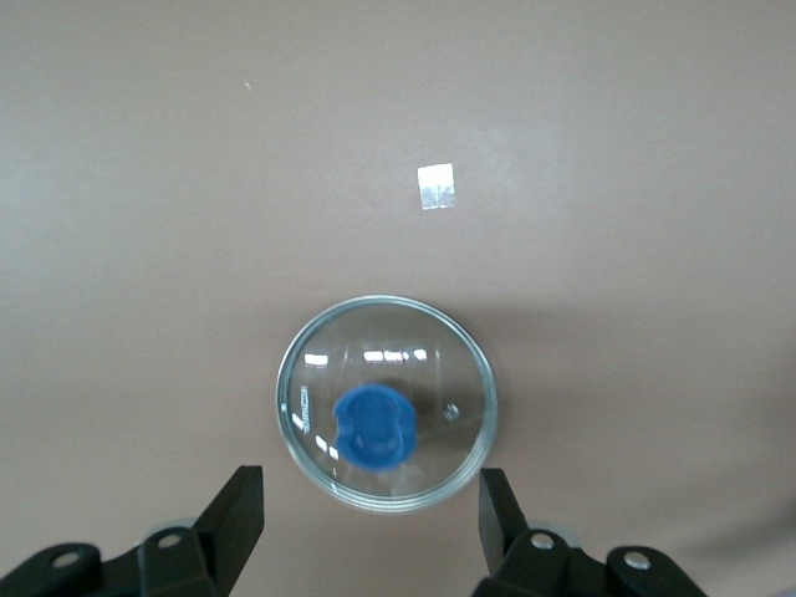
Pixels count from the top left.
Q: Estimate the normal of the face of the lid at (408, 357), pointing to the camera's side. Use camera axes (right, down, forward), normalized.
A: (-0.12, 0.12, -0.99)
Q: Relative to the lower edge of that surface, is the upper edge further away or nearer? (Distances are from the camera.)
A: Nearer.
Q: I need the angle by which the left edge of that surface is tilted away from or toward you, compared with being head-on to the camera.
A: Away by 6°.
